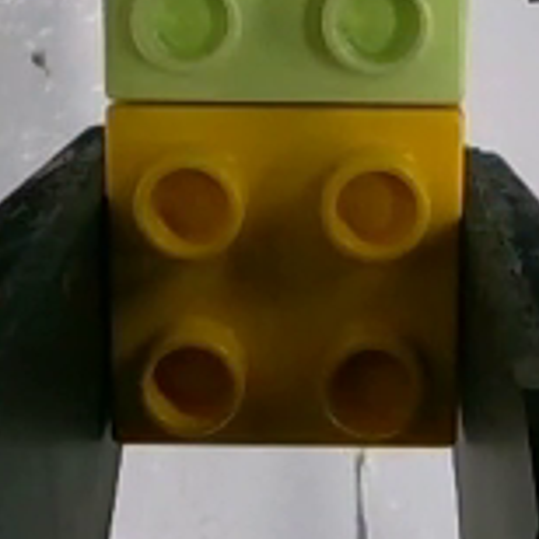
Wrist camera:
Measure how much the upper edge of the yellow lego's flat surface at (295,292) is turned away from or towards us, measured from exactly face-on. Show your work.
Normal (right, down, forward): x=-0.07, y=0.30, z=-0.95
Result: towards by 18°

